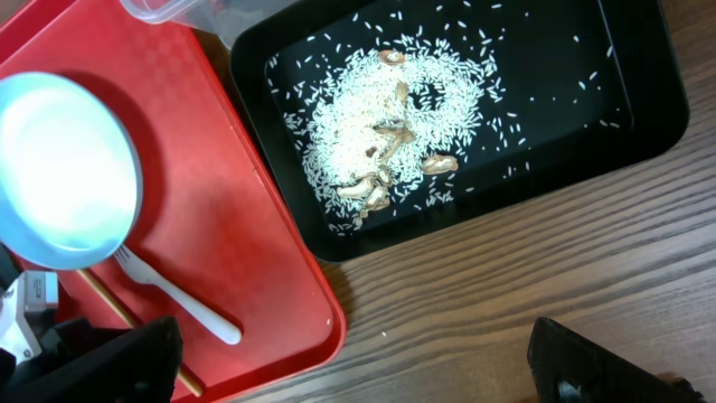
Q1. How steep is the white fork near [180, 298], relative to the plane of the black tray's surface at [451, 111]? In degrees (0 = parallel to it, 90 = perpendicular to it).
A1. 1 degree

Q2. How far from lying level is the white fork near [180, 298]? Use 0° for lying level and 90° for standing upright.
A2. 1 degree

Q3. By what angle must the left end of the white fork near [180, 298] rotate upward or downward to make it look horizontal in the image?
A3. turn it downward by 35 degrees

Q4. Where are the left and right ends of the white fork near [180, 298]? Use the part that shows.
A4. [115, 252] and [240, 340]

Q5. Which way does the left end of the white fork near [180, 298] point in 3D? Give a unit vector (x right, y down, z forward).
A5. x=-0.84, y=-0.55, z=0.05

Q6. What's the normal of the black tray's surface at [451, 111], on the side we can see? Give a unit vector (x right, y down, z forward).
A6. x=-0.17, y=0.20, z=-0.97

